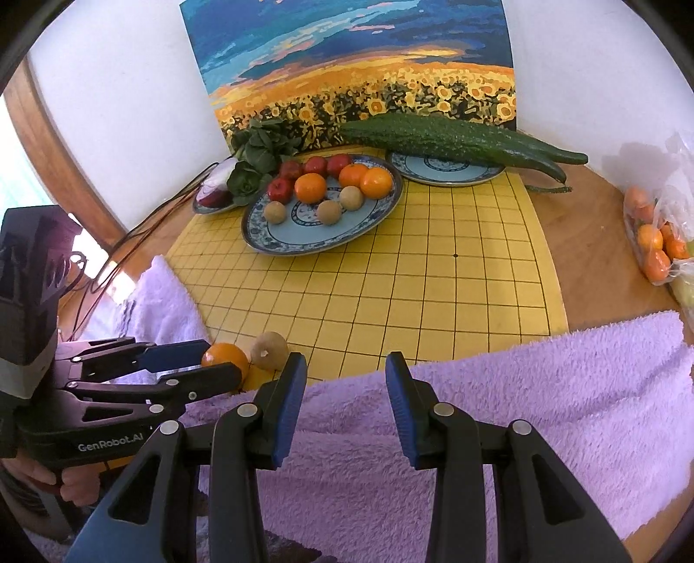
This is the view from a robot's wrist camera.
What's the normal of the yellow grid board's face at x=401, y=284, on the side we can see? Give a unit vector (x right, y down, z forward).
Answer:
(-0.24, -0.60, -0.76)
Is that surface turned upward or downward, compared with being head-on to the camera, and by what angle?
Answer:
Up by 36 deg
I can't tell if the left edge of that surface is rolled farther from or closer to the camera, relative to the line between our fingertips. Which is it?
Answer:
Farther
